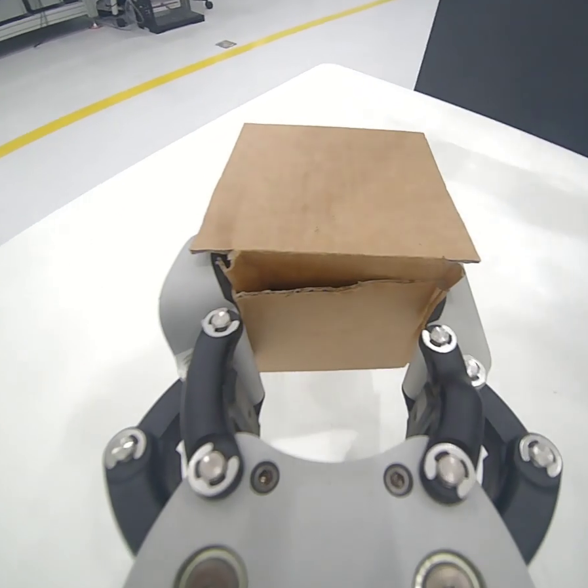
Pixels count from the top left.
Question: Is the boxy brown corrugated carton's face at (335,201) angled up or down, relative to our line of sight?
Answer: Up

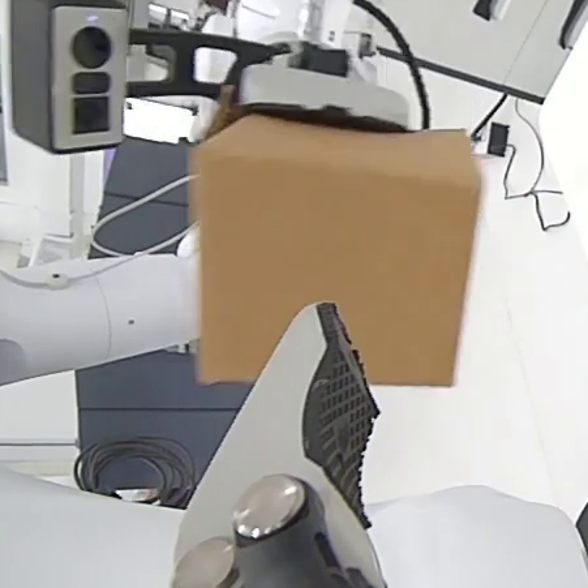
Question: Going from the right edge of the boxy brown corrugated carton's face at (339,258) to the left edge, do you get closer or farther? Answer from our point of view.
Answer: Farther

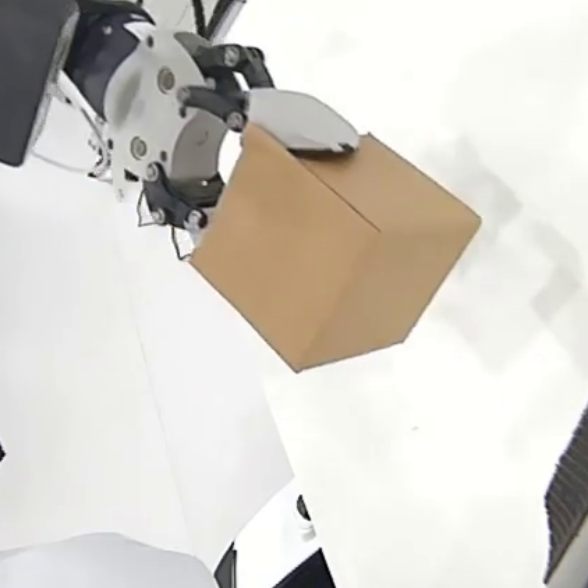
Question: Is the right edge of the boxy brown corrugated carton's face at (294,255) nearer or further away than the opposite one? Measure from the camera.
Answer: Nearer

